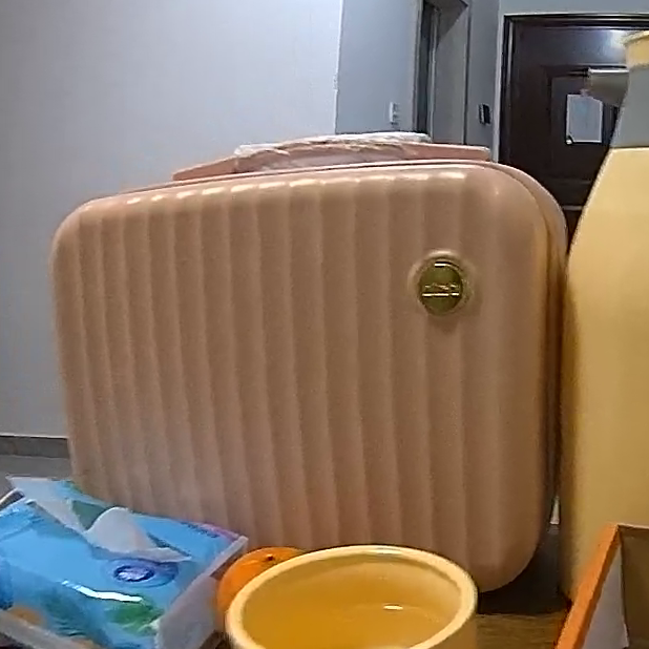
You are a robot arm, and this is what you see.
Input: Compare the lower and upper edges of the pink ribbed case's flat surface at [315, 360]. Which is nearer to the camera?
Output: The upper edge.
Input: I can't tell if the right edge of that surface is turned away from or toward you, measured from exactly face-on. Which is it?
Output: Toward me.
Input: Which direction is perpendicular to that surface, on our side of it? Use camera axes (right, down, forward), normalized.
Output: (-0.38, 0.15, -0.91)
